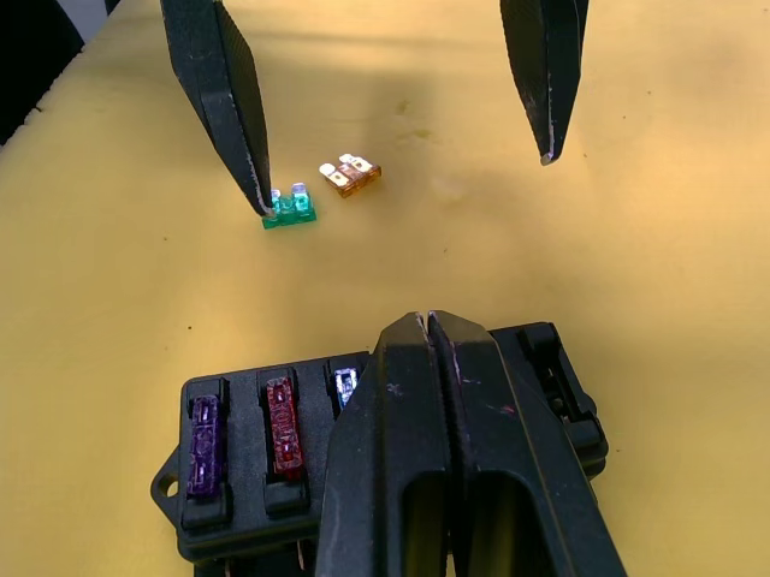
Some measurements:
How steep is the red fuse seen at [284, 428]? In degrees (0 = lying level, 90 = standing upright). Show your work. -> Ends: lower [291, 480]; upper [277, 378]
Axis, upper to lower (right, down, forward): x=0.25, y=0.76, z=-0.60
Up: x=-0.03, y=-0.53, z=-0.85
Result: 6 deg
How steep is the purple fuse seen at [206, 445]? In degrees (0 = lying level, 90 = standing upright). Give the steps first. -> Ends: upper [207, 396]; lower [206, 497]
Axis, lower to upper (right, down, forward): x=-0.22, y=-0.75, z=0.62
Up: x=-0.03, y=-0.53, z=-0.85
Result: 7 deg
